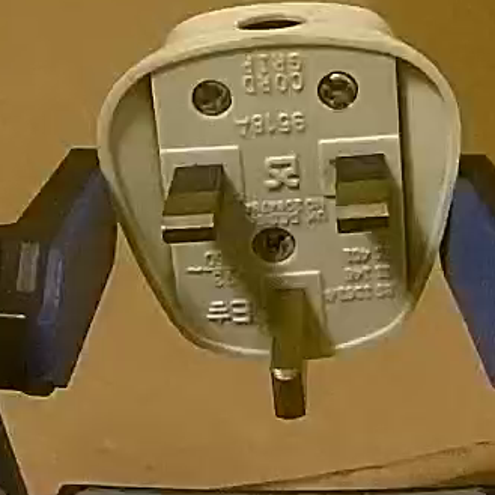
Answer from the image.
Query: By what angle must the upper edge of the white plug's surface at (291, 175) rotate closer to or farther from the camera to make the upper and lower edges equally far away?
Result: Turn it 5° farther from the camera
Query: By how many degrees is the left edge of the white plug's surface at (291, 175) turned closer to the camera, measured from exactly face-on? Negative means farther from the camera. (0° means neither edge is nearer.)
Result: 2
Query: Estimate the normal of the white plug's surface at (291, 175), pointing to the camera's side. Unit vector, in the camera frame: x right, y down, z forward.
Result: x=0.00, y=0.15, z=-0.99
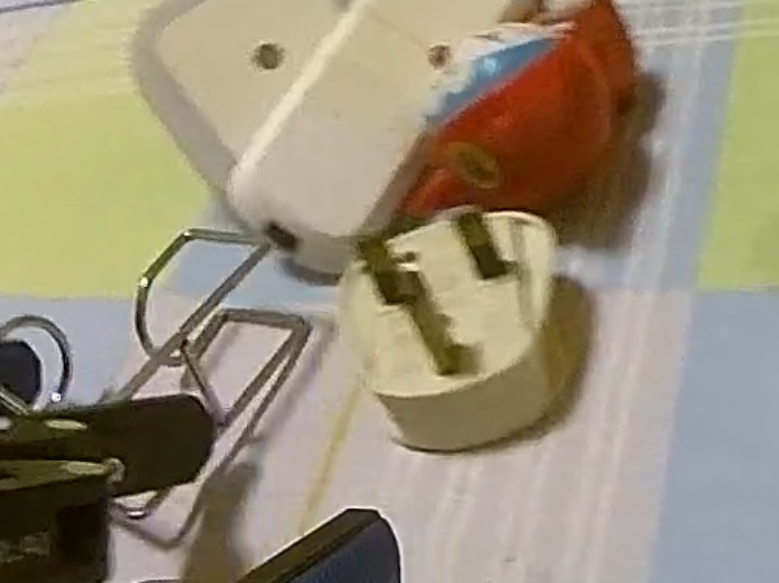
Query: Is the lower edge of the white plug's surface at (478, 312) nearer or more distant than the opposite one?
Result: Nearer
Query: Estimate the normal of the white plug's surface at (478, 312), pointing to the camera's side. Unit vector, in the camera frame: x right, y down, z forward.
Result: x=-0.32, y=-0.66, z=-0.68
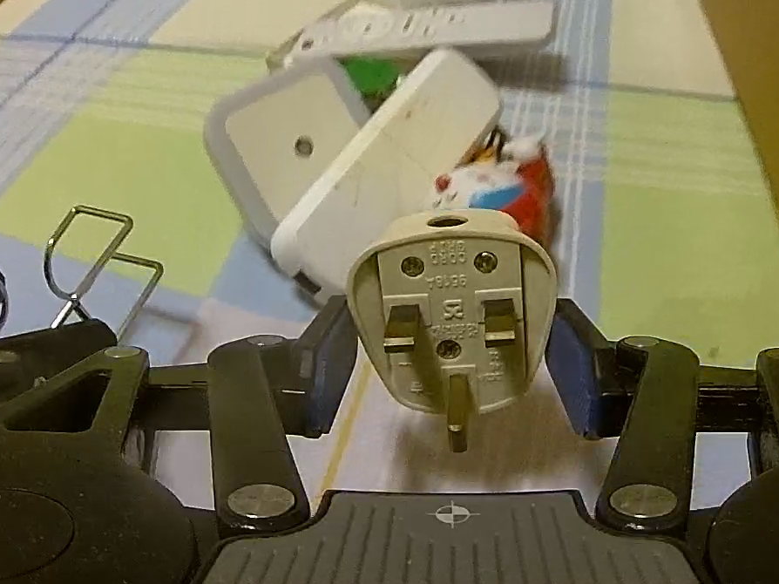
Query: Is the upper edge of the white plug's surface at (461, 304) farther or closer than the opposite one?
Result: Closer
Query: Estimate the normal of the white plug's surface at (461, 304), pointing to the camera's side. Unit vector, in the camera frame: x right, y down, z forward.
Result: x=-0.10, y=0.29, z=-0.95
